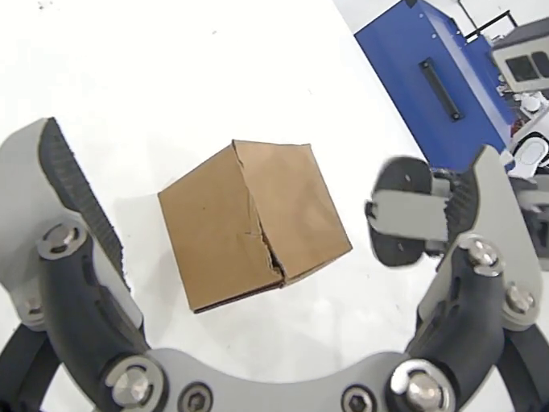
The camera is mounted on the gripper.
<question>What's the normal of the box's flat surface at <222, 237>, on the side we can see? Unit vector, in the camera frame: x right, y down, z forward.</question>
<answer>[-0.55, 0.11, -0.83]</answer>
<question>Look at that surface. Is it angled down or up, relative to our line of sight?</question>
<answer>Down</answer>
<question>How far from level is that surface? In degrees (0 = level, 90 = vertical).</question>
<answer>86 deg</answer>
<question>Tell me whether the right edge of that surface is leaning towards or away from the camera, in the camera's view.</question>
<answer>Towards</answer>
